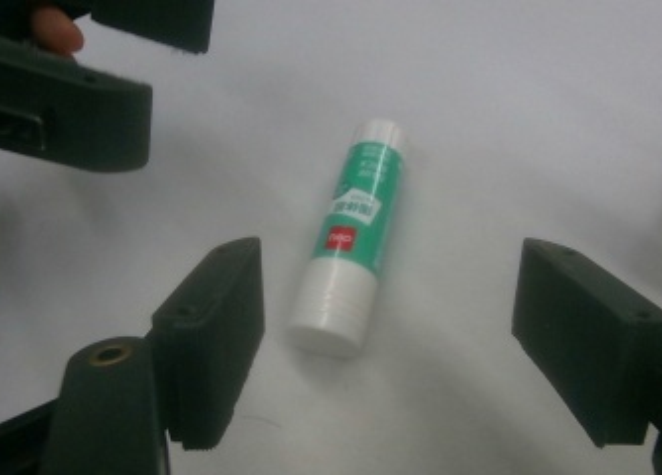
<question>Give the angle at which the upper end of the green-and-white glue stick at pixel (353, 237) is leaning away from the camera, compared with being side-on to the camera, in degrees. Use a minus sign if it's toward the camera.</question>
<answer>35</answer>
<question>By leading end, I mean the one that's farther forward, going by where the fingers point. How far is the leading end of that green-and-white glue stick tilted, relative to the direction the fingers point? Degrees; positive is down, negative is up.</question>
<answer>-39</answer>
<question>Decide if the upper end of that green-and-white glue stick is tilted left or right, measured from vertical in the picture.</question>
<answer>Right</answer>
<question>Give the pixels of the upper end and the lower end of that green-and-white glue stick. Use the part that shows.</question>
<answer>(384, 120) and (322, 353)</answer>
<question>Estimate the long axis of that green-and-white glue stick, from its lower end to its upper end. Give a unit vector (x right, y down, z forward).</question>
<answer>x=0.25, y=-0.82, z=0.52</answer>
